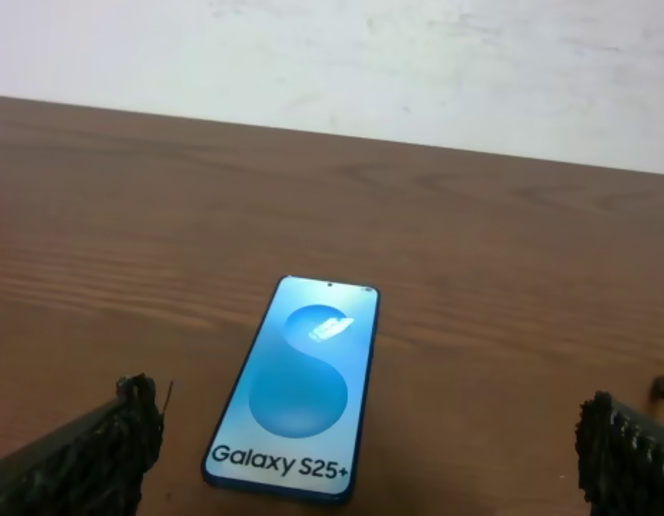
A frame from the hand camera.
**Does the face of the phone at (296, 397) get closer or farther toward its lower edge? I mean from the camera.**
Closer.

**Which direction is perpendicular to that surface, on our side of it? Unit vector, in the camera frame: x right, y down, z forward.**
x=0.05, y=-0.80, z=-0.59

